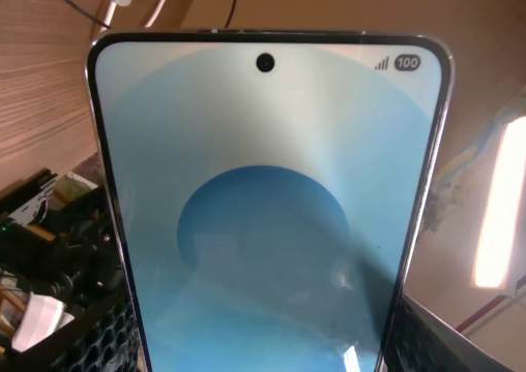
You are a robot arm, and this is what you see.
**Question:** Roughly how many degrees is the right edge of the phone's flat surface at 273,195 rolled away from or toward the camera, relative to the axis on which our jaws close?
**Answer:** Toward by 1°

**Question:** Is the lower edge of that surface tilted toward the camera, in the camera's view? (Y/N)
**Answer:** N

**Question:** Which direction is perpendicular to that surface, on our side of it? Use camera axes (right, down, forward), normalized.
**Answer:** (-0.02, 0.40, -0.91)

